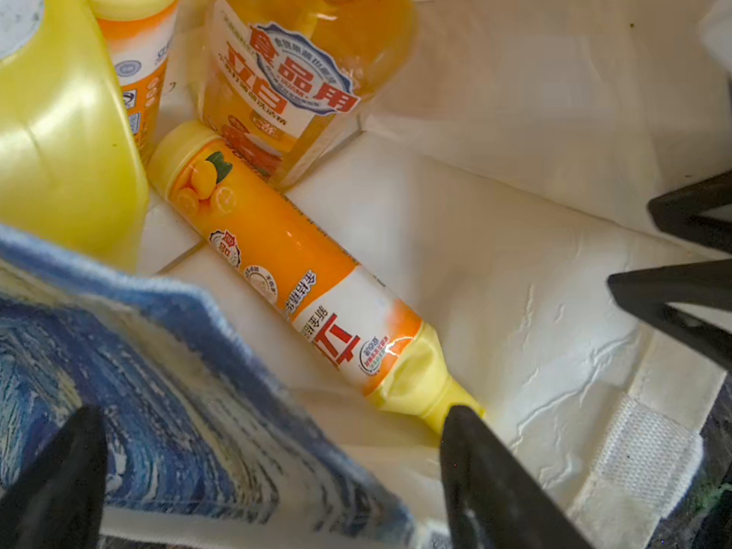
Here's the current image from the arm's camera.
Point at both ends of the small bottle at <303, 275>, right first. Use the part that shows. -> <469, 431> and <160, 141>
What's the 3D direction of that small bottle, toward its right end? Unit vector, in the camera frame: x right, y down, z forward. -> [0.77, 0.64, 0.00]
